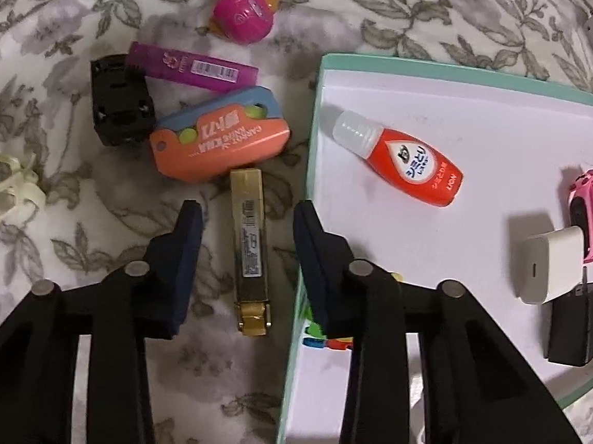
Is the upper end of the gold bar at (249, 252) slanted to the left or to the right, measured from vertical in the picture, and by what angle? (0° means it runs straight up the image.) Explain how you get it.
Ends: upper (245, 168); lower (253, 335)
Result: 3 degrees left
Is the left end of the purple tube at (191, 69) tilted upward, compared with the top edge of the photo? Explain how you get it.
Ends: left (126, 57); right (256, 83)
Result: Yes
